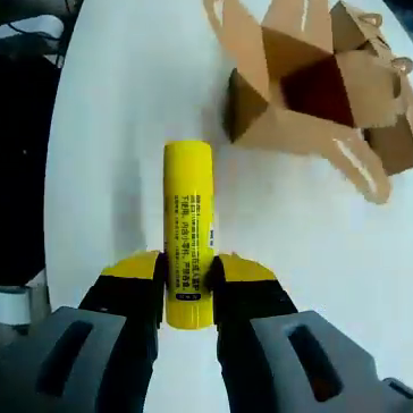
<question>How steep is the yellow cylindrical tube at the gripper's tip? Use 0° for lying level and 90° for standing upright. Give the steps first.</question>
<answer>Ends: upper (186, 141); lower (192, 328)
Axis, lower to upper (right, down, forward): [-0.04, -1.00, 0.03]
Up: [0.27, -0.12, -0.96]
Result: 5°.</answer>
